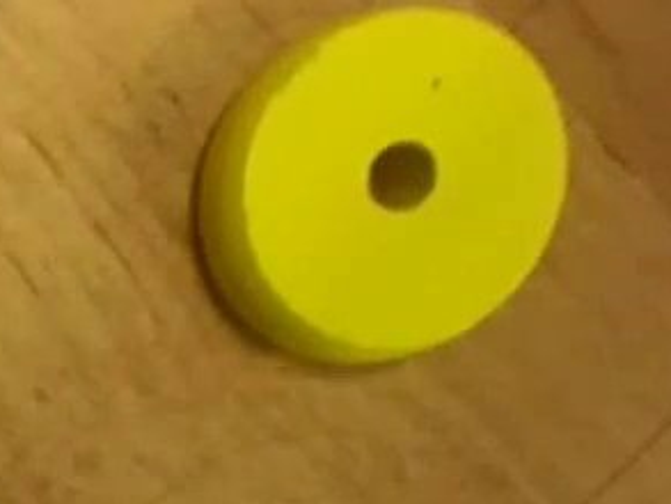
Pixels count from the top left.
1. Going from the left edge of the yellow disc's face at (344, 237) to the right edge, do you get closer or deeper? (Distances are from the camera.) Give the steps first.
Normal (right, down, forward): [0.50, -0.11, -0.86]
Result: Deeper.
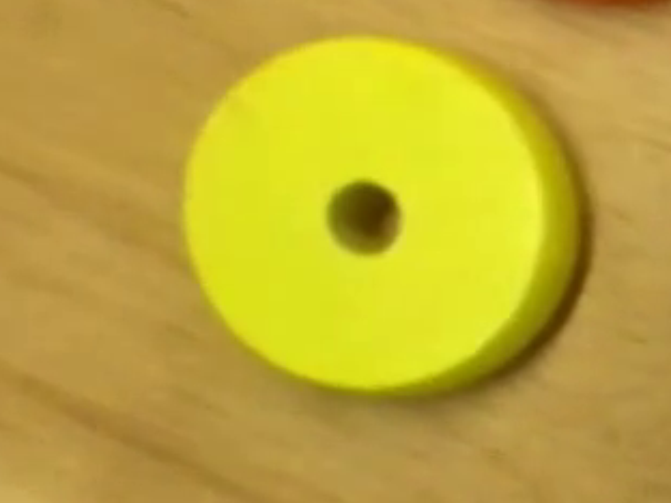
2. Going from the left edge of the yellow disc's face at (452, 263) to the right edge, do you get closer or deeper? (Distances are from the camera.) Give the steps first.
Normal (right, down, forward): [-0.42, -0.03, -0.91]
Result: Closer.
